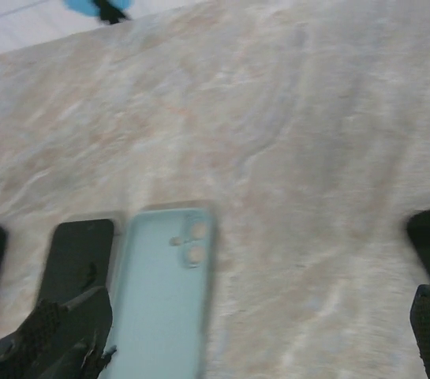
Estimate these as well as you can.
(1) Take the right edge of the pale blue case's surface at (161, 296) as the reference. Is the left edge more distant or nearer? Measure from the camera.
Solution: More distant
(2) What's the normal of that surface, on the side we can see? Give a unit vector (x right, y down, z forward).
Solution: x=-0.38, y=-0.37, z=-0.85
